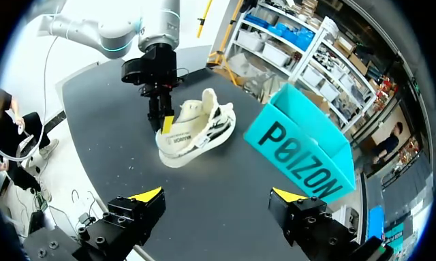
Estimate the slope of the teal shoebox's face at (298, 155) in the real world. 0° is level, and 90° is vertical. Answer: 90 degrees
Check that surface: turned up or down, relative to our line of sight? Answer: down
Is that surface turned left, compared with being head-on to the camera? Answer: yes
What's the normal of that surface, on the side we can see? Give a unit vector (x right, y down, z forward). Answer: (-0.60, 0.45, -0.66)
